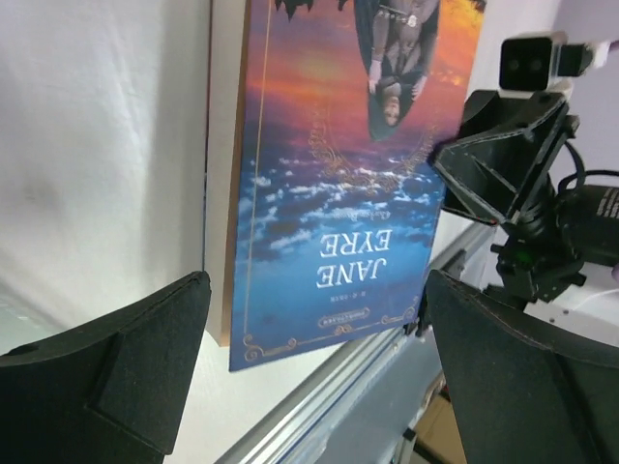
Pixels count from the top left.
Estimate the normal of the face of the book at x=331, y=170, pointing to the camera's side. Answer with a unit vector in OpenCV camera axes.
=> x=0.52, y=0.33, z=-0.79
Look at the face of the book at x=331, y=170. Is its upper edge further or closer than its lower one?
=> closer
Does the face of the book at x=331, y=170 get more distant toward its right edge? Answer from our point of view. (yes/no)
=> yes
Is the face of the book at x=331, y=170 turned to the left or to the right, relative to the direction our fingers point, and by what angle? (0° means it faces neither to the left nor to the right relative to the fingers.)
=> to the right by 36 deg
